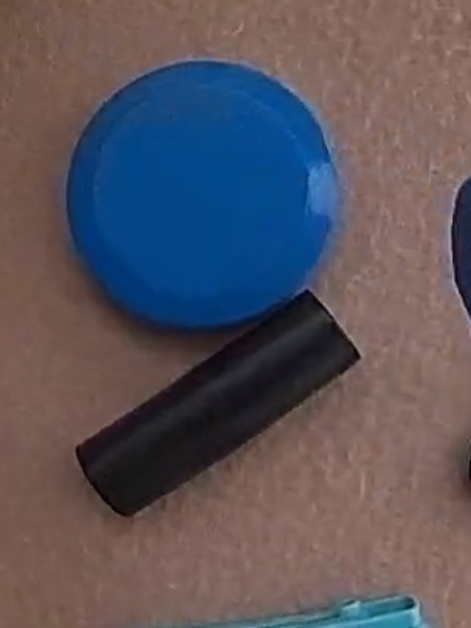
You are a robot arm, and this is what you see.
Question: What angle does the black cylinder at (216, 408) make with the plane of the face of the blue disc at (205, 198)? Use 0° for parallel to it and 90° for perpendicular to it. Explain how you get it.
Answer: Ends: right (336, 319); left (92, 490)
Axis, left to right (right, down, forward): (0.79, -0.60, -0.06)
Other normal: (-0.08, -0.03, -1.00)
Result: 1°

